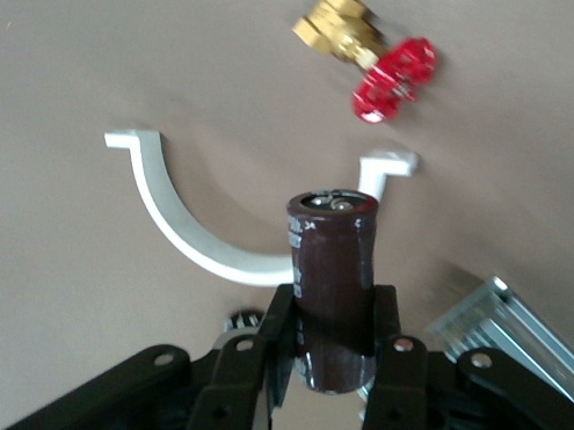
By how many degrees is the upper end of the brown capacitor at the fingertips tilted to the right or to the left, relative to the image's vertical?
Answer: 2 deg left
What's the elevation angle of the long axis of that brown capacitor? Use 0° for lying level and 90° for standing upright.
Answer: 3 deg
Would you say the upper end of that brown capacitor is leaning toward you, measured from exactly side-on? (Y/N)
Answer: Y
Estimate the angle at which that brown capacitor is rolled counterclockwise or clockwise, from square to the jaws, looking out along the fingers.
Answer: 0 deg
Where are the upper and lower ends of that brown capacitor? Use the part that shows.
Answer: x=329, y=190 and x=335, y=392
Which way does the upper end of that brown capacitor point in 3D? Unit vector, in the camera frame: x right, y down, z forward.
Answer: (-0.05, -0.95, -0.31)
